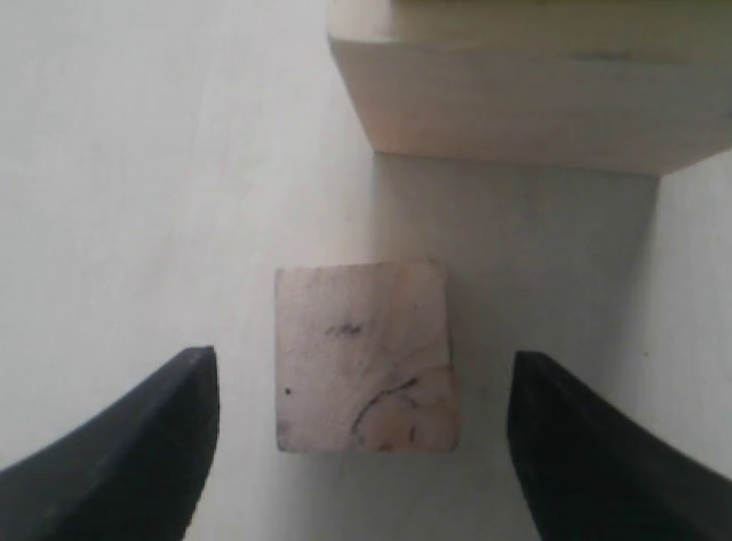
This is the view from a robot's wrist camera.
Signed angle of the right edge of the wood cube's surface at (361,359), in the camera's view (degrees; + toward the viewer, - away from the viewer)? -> 7
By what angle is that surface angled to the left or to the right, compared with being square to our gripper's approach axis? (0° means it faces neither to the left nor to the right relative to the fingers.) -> to the left by 7°
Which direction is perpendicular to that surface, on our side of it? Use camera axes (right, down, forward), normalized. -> (-0.11, -0.03, -0.99)
